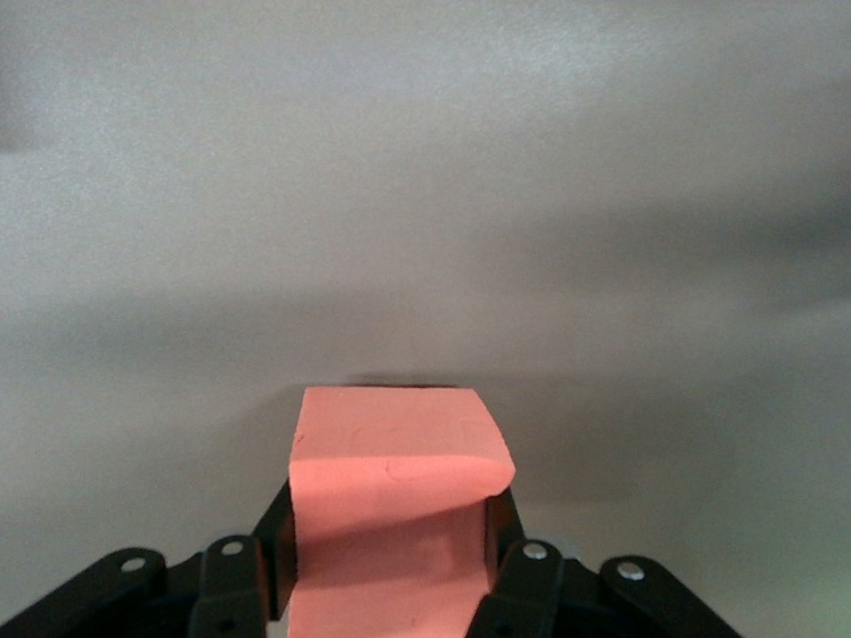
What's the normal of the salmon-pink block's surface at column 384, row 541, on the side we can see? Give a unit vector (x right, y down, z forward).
(0.12, 0.18, -0.98)
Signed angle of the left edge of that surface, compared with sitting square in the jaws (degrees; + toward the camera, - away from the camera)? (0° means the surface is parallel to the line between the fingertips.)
8
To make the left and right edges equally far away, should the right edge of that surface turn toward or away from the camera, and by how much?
Turn it 4 degrees toward the camera
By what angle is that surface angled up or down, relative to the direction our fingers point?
6 degrees down
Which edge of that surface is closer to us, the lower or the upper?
The upper edge
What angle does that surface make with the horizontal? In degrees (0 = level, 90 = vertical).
5 degrees
